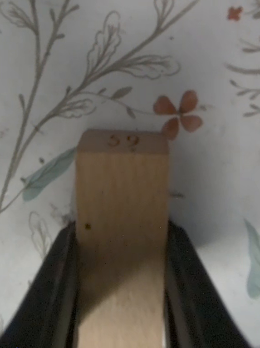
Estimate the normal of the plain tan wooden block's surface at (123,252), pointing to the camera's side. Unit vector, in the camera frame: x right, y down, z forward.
[-0.03, 0.46, -0.88]
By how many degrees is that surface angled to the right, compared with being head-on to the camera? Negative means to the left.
-4
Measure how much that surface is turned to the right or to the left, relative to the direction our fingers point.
2° left
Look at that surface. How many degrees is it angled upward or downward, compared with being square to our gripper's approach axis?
16° up
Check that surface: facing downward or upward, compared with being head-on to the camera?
Down
